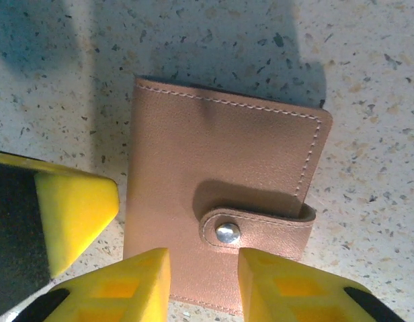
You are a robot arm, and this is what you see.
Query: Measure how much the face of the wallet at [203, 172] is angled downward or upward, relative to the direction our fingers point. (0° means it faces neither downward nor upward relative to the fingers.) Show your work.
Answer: Normal (right, down, forward): x=-0.13, y=0.32, z=-0.94
Fingers: x=-0.02, y=-0.43, z=0.90
Result: Up by 7°.
